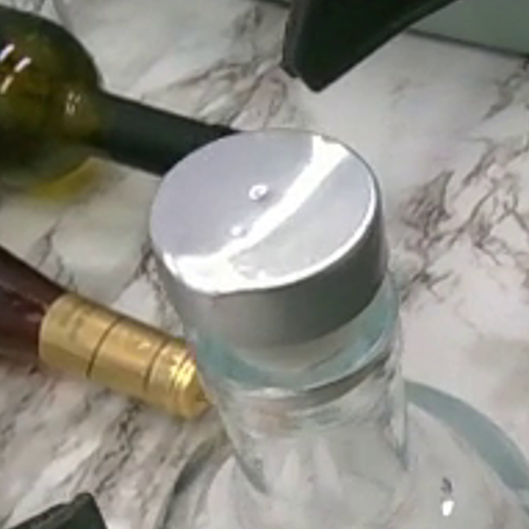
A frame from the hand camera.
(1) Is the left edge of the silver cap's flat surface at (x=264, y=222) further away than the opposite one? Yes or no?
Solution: Yes.
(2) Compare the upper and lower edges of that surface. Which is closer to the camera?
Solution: Lower.
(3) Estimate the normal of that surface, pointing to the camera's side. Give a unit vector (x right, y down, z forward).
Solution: x=-0.15, y=-0.63, z=-0.76
